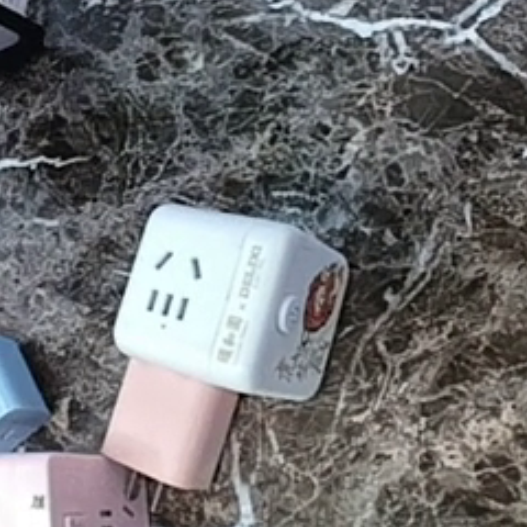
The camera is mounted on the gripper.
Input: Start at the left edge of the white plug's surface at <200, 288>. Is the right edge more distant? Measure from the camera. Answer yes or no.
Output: No.
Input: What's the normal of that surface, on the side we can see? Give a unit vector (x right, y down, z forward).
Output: x=-0.47, y=-0.22, z=-0.85
